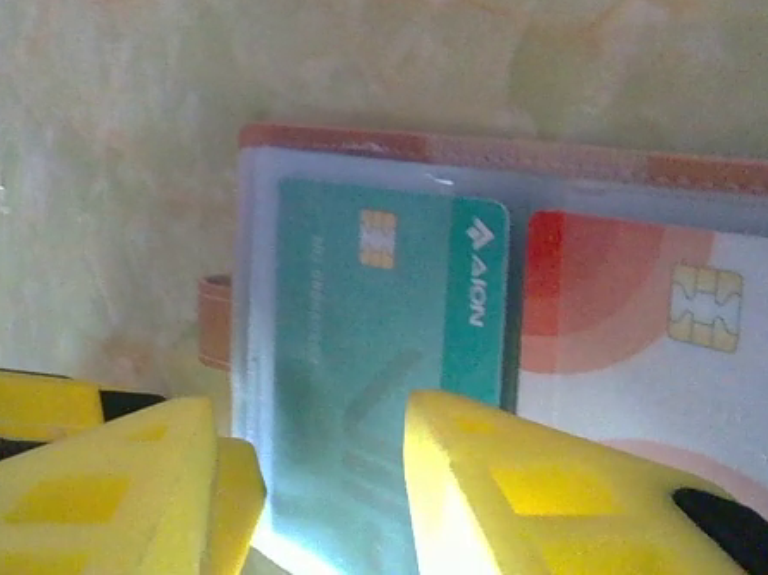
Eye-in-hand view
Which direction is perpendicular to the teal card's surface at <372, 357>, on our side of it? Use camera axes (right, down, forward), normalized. x=-0.60, y=0.17, z=-0.78
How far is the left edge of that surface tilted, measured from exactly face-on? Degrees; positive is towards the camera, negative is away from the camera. -39
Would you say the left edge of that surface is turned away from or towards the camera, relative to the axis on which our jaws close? Away from the camera.
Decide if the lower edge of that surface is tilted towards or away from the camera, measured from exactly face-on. Away from the camera.
